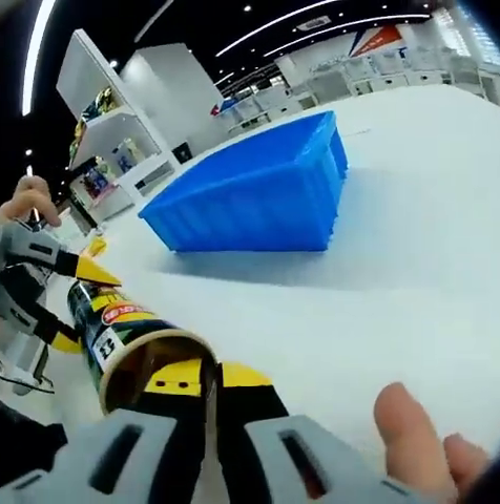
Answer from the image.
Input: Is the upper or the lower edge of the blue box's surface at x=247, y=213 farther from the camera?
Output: lower
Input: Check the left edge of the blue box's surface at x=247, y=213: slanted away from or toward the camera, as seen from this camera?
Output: away
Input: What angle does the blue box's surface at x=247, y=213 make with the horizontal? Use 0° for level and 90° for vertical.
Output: 85 degrees
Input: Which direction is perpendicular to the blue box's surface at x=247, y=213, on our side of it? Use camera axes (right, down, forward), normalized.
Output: x=-0.40, y=0.75, z=-0.52
